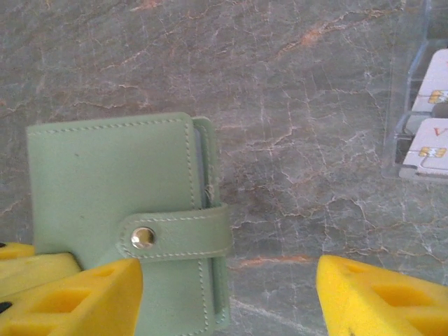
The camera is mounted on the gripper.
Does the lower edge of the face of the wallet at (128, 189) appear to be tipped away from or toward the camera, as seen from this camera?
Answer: Away.
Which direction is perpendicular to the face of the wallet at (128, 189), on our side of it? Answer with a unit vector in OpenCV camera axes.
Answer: (0.02, 0.13, -0.99)
